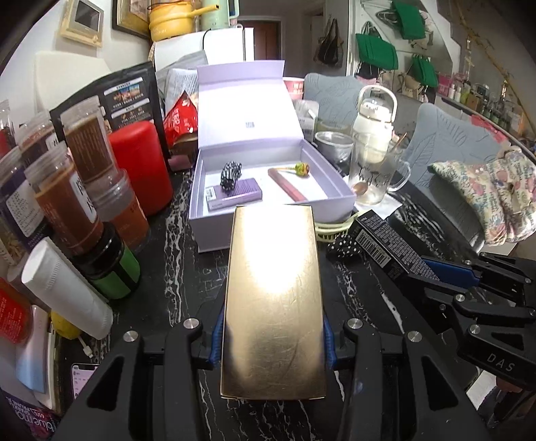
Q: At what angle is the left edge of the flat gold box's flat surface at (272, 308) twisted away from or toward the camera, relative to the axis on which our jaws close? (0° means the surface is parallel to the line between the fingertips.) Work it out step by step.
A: Normal (right, down, forward): (-0.03, -0.56, -0.83)
Line between the fingertips: (1.00, 0.01, 0.00)
Result: away from the camera by 2 degrees
